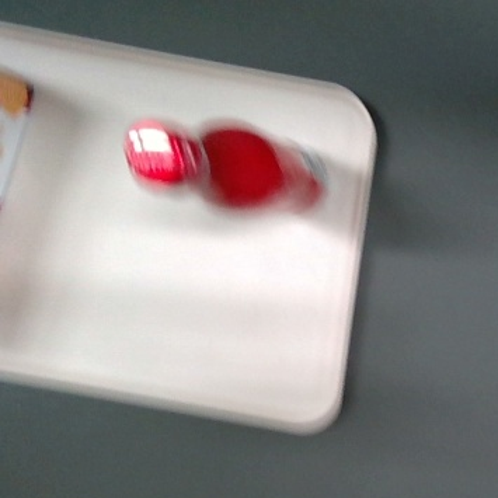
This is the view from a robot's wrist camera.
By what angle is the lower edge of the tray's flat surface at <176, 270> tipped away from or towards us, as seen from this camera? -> 6 degrees away from us.
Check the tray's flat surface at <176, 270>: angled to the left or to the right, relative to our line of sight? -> To the left.
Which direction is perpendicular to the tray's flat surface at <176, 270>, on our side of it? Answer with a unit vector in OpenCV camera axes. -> [-0.37, 0.04, -0.93]
